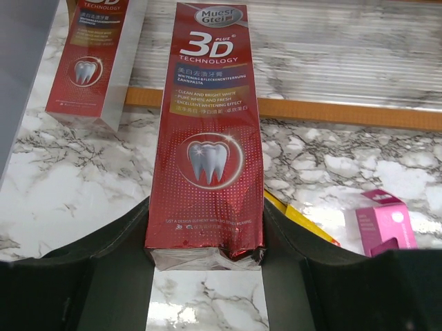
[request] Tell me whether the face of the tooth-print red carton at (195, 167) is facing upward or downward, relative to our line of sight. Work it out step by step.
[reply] Normal (right, down, forward): x=0.08, y=-0.51, z=-0.86
Result: upward
